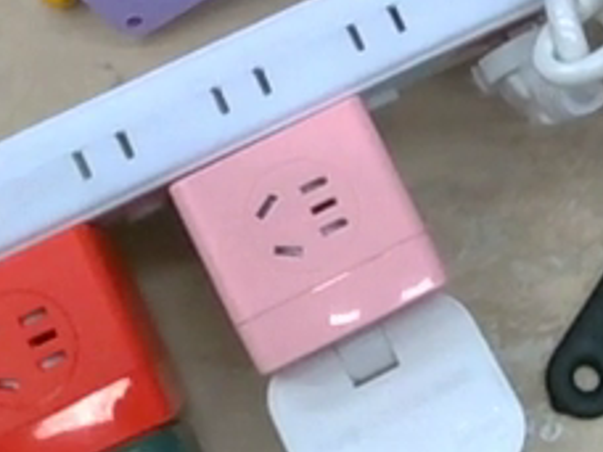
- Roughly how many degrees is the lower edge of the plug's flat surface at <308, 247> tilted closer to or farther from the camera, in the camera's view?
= Closer to the camera by 2°
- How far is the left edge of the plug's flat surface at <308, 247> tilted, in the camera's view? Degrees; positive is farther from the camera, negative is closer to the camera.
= -1
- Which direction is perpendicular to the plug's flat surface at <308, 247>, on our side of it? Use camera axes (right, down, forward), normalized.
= x=0.02, y=-0.04, z=-1.00
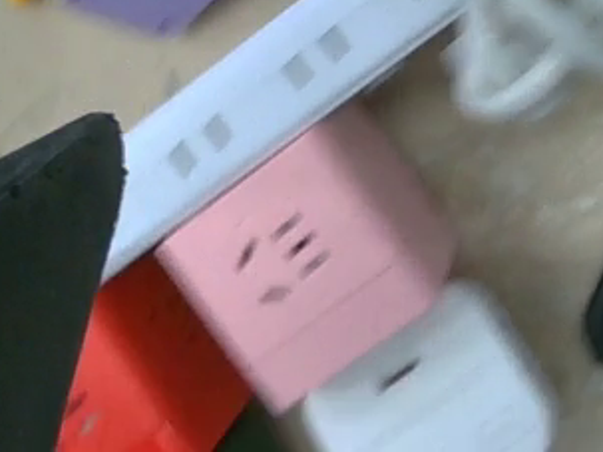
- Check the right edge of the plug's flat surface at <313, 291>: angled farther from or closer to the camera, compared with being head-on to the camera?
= Closer to the camera
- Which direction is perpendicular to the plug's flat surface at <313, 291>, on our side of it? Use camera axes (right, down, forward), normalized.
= x=-0.27, y=0.26, z=-0.93
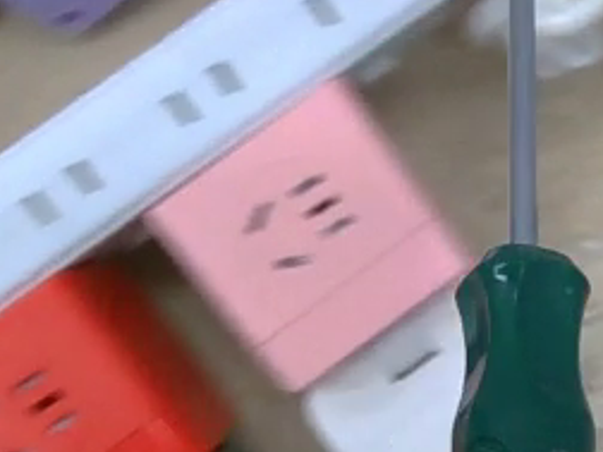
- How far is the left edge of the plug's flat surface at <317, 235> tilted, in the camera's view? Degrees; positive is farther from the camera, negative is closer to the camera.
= 4
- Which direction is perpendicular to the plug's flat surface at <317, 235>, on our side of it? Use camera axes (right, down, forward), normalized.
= x=-0.09, y=0.01, z=-1.00
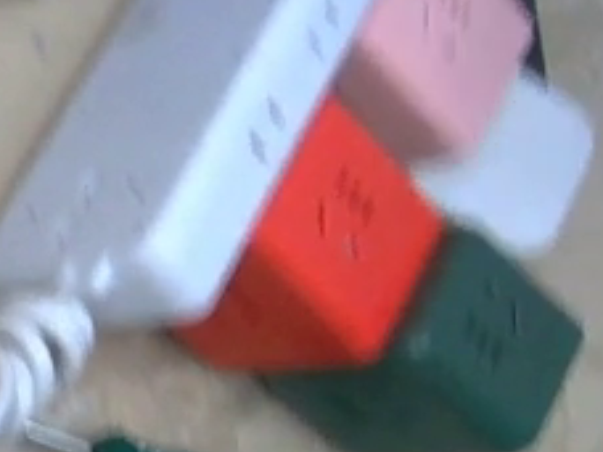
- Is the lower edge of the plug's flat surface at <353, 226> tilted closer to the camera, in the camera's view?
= Yep
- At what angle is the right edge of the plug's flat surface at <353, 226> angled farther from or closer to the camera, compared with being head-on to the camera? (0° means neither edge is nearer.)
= Farther from the camera by 52°
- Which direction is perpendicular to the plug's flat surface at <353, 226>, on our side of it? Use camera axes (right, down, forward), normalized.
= x=0.75, y=-0.17, z=-0.64
